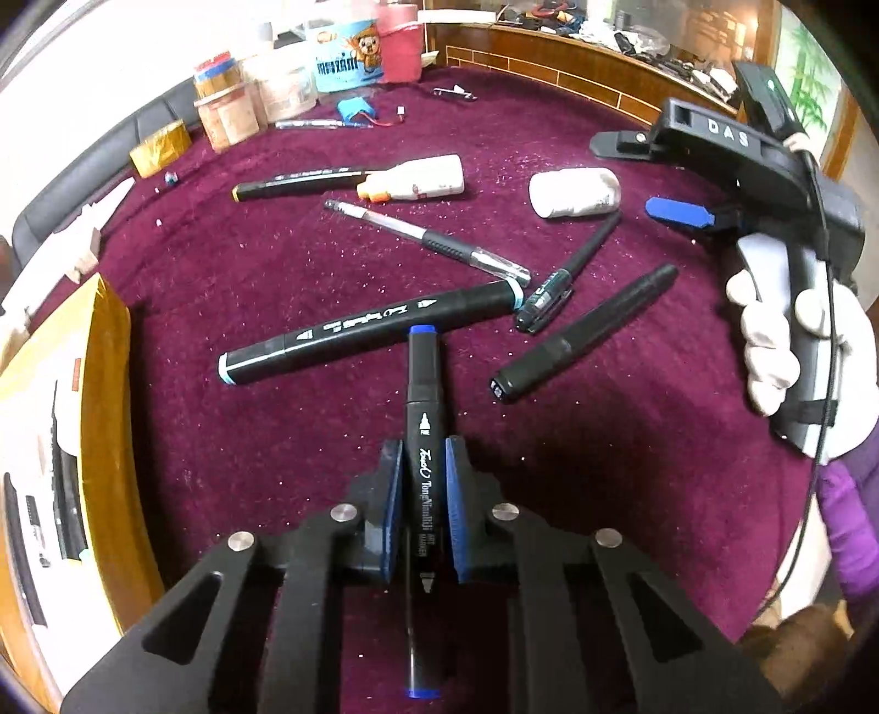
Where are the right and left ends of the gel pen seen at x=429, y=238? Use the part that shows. x=530, y=282 and x=325, y=202
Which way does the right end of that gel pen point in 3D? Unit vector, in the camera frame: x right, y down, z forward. [0.83, 0.47, -0.30]
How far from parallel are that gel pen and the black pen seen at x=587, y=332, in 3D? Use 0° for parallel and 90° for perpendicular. 67°
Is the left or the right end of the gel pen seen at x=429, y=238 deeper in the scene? Left
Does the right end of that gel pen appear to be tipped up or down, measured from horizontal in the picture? Down
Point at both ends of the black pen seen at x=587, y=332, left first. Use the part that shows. x=494, y=396 and x=675, y=265
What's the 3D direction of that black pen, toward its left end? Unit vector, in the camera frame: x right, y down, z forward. [-0.84, 0.47, -0.28]
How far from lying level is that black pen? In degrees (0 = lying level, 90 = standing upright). 0°
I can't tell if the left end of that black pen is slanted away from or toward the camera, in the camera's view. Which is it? Toward
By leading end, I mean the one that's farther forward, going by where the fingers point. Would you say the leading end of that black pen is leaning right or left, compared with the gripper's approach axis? Right
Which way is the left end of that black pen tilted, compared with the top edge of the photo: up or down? Down
